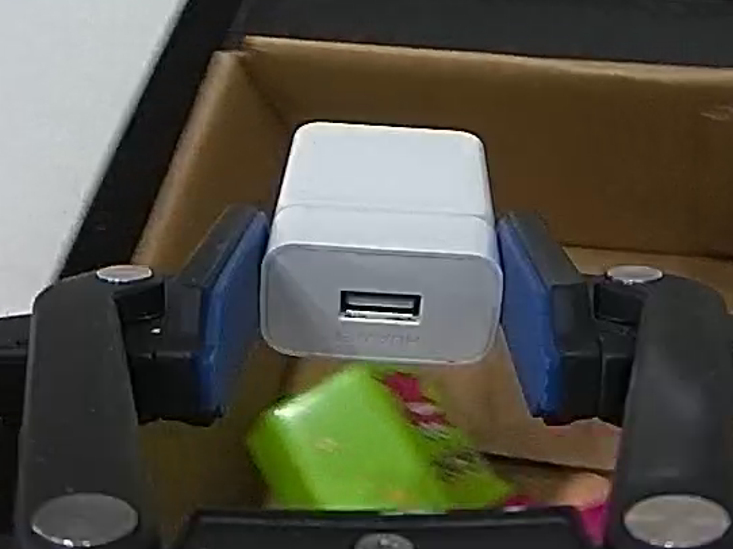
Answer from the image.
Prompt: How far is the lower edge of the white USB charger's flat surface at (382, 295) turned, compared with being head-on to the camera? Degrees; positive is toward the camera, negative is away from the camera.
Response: -37

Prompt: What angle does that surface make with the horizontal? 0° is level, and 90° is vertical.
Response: 57°

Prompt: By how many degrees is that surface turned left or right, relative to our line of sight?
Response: left by 5°

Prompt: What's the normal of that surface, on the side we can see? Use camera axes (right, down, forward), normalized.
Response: x=-0.09, y=0.59, z=-0.80

